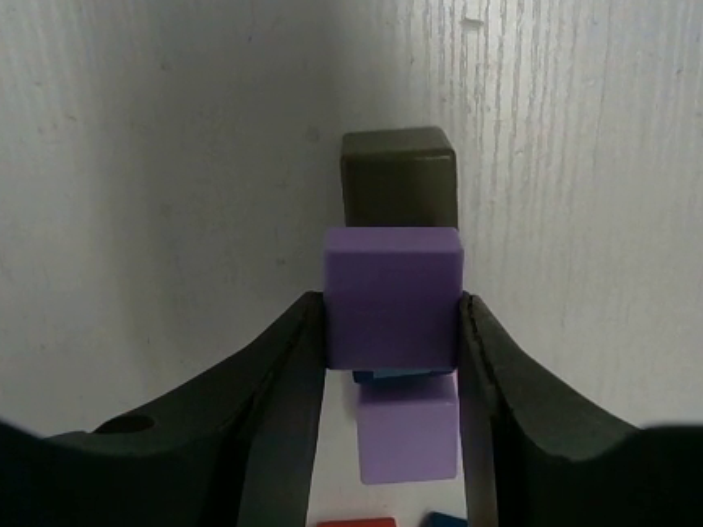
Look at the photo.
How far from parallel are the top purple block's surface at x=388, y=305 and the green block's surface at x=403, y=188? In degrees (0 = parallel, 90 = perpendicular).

3 degrees.

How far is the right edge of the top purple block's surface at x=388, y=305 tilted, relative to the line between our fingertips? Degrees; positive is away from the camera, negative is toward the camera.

1

